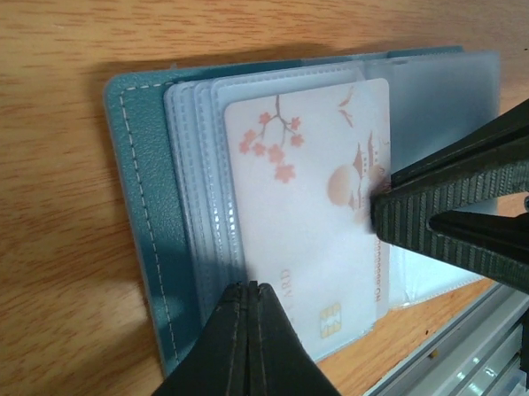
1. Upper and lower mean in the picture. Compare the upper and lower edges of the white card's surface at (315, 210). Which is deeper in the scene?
Lower.
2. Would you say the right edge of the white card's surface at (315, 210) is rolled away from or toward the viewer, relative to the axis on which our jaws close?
Away.
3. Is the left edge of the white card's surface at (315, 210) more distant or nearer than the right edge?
Nearer.
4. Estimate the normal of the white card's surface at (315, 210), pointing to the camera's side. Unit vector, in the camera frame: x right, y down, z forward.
[0.49, 0.22, -0.84]
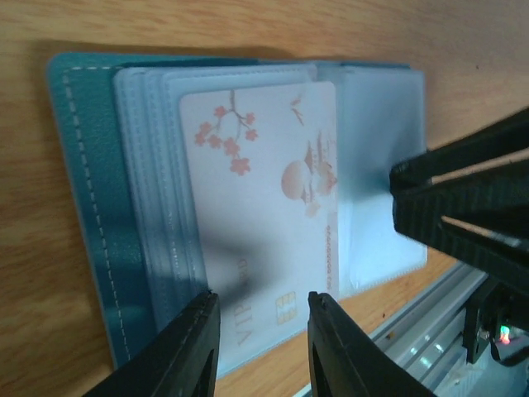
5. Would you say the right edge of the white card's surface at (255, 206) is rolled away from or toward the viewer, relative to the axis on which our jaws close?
Away.
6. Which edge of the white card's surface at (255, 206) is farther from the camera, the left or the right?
Right.
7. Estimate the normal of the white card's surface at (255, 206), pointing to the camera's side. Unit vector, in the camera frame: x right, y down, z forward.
[0.58, 0.20, -0.79]
